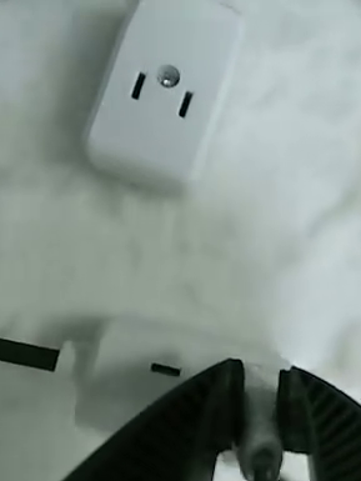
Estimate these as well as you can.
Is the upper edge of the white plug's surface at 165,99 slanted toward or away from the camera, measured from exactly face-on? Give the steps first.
Normal (right, down, forward): (-0.02, -0.09, -1.00)
Result: Away.
